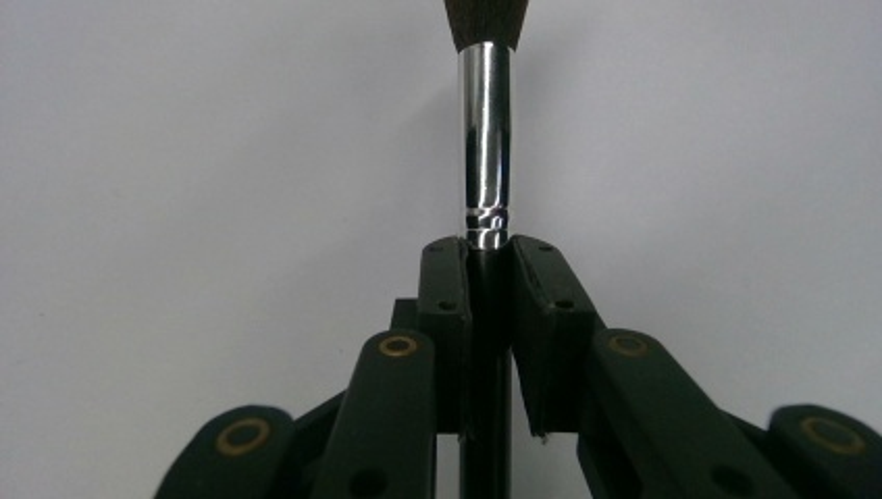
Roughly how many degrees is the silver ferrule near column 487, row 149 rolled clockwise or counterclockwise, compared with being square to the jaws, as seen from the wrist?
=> counterclockwise by 1 degree
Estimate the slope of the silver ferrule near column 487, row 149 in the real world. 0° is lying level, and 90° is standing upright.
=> 11 degrees
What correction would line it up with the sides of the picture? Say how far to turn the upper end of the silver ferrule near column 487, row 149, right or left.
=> turn it right by 1 degree
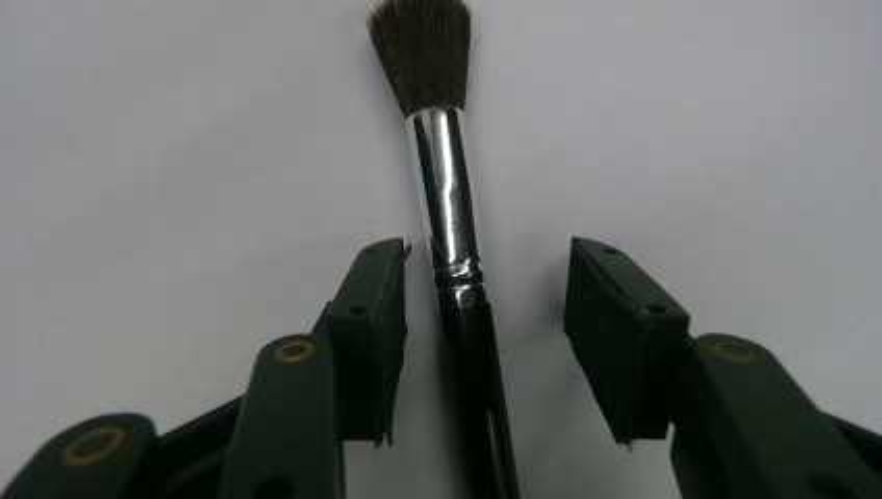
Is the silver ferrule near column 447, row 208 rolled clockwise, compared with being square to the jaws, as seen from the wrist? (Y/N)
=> N
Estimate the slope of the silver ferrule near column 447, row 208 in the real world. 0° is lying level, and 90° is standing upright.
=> 1 degree
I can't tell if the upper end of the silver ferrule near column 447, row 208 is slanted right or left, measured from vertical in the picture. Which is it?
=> left
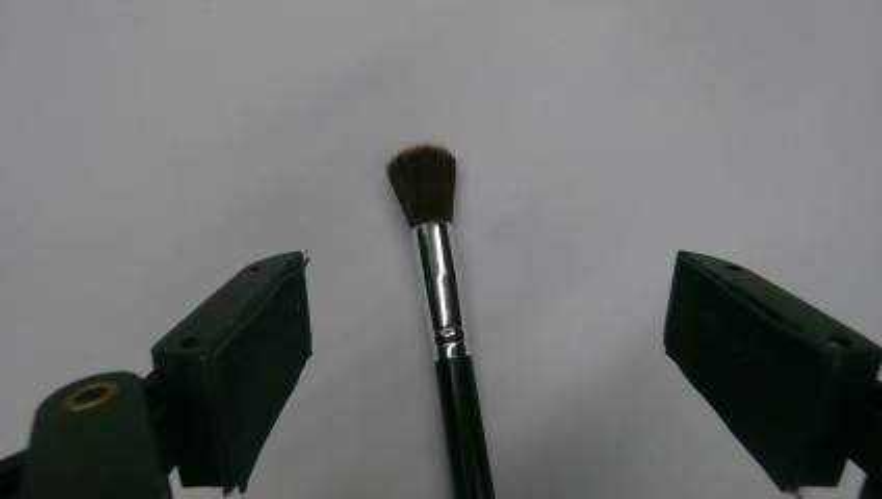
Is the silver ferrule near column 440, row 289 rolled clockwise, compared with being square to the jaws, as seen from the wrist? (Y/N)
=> N
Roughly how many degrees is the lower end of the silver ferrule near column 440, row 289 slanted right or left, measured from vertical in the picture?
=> right by 10 degrees
